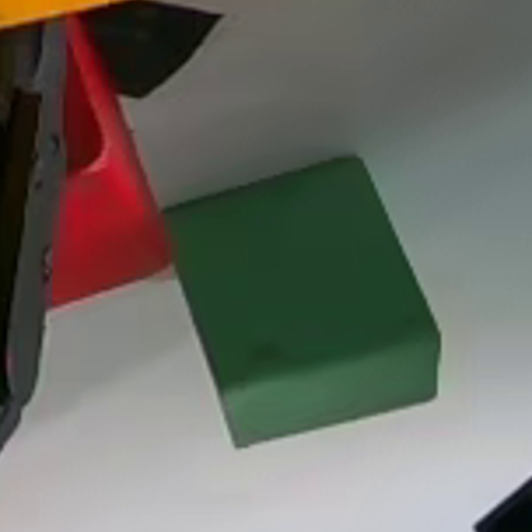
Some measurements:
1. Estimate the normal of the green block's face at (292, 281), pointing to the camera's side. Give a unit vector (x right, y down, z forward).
[-0.08, -0.37, -0.93]
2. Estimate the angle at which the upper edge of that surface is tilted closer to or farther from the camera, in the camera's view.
21 deg farther from the camera.
